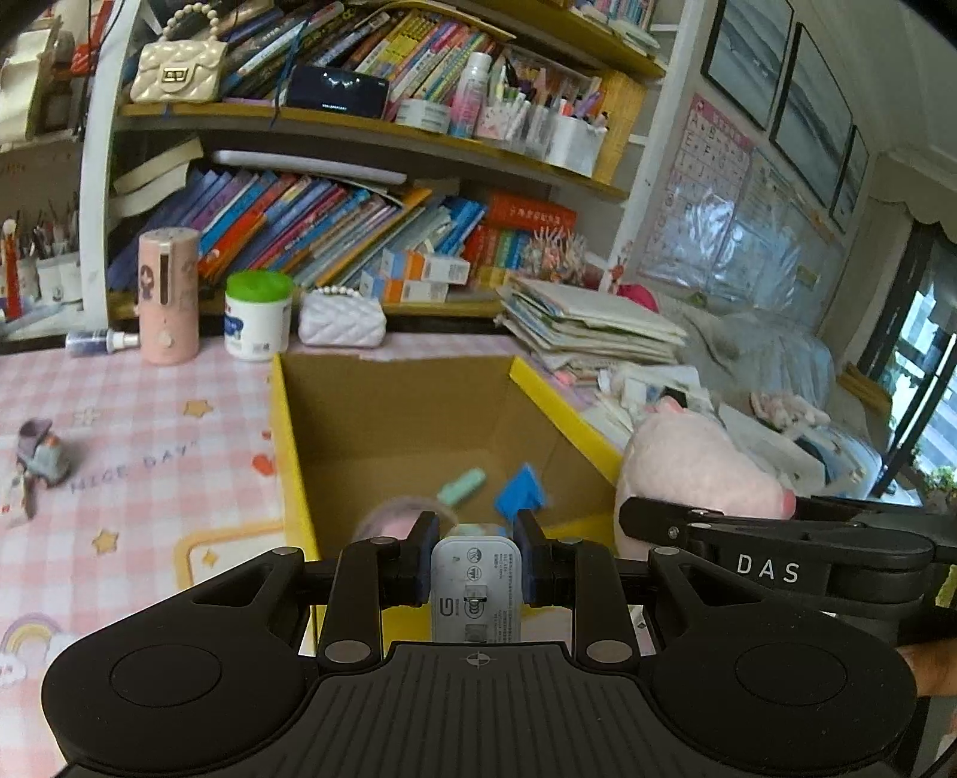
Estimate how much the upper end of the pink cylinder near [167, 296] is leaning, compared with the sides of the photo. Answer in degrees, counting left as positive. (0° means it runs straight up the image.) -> 1
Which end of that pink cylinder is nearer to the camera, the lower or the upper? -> upper
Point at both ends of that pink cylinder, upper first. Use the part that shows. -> [169, 227] and [170, 365]
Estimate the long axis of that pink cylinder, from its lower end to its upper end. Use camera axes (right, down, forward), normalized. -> [0.26, -0.85, -0.46]
